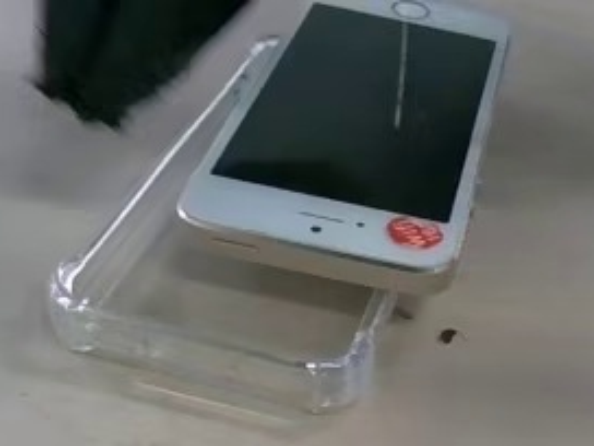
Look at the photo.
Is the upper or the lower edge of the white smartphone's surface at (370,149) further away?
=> upper
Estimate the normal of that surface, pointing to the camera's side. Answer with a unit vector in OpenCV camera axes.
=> x=0.02, y=-0.84, z=-0.55
